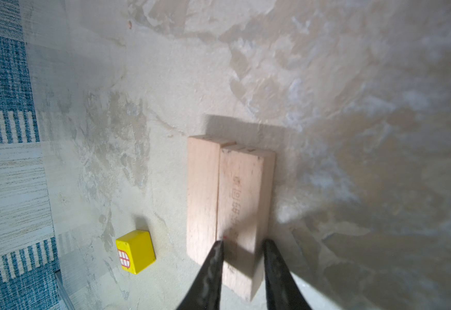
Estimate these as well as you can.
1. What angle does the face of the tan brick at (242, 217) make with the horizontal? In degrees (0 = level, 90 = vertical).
1°
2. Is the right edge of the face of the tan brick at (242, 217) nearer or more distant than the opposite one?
Nearer
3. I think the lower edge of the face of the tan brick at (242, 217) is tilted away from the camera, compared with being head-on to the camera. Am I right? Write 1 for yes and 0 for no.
1
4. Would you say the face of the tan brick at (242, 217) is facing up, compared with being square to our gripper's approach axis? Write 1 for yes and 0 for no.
1
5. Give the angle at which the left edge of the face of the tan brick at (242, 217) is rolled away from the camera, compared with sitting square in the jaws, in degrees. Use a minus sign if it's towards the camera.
32
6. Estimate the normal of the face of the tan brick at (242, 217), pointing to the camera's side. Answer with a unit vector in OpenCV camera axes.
x=-0.61, y=0.15, z=-0.78
